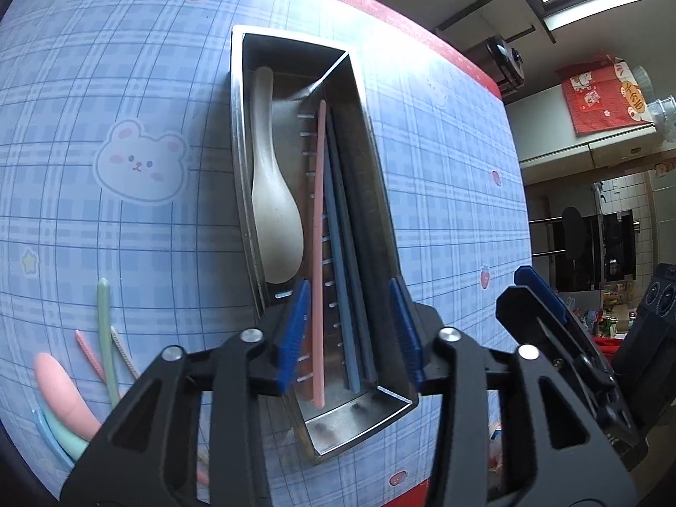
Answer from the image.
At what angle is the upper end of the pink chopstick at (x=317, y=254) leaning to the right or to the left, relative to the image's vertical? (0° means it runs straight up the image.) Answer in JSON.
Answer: {"direction": "right", "degrees": 1}
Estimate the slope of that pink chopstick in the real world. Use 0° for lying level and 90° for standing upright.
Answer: 0°
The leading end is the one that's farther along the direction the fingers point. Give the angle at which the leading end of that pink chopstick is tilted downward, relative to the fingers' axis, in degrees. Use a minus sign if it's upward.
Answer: -65
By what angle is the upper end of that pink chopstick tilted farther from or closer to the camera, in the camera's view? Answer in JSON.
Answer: {"direction": "farther", "degrees": 3}
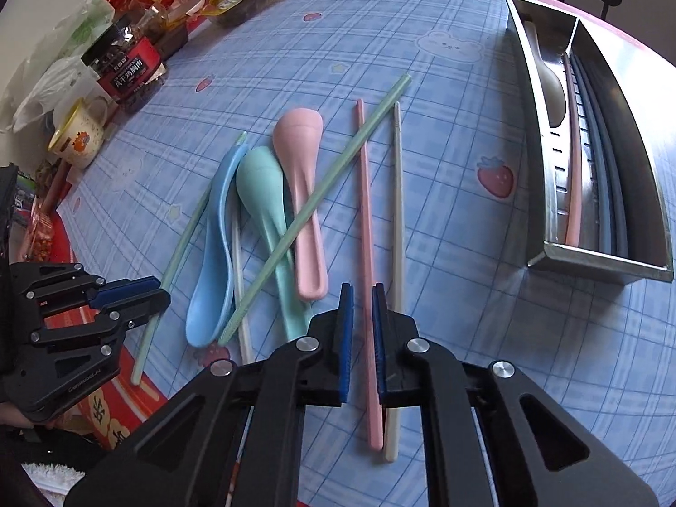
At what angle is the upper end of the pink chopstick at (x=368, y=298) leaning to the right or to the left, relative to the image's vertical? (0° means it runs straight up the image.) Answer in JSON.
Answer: {"direction": "left", "degrees": 2}
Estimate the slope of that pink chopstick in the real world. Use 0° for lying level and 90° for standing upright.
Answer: 1°
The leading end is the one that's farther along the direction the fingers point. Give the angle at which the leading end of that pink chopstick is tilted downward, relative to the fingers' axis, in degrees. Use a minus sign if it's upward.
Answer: -52
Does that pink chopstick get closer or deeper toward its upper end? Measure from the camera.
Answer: deeper
